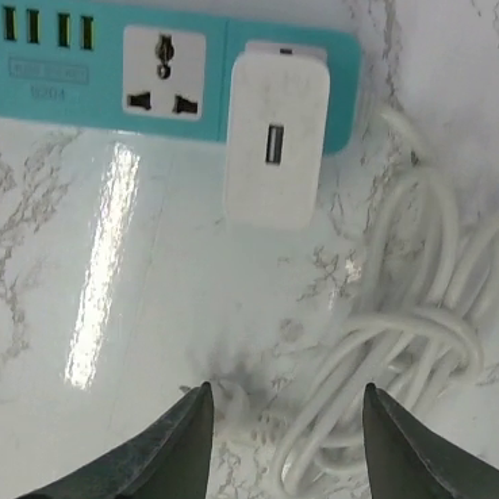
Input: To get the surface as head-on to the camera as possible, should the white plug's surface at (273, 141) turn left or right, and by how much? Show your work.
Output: Normal (right, down, forward): (-0.06, 0.18, -0.98)
Result: turn it 1° right
